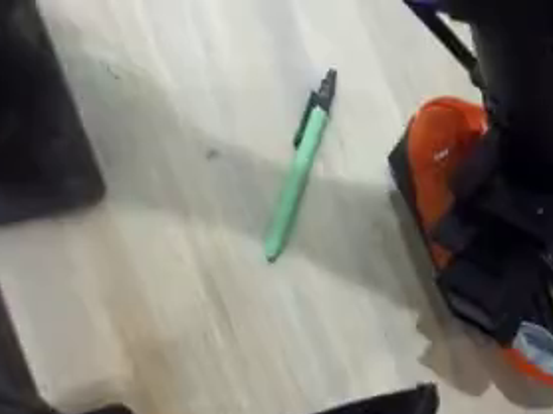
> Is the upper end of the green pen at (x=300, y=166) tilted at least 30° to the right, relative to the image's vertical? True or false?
false
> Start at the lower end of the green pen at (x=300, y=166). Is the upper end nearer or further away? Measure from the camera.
further away
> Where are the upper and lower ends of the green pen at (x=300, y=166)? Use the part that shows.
(x=330, y=68) and (x=270, y=262)
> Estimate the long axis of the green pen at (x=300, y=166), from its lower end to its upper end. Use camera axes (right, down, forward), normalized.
(0.29, -0.89, 0.34)
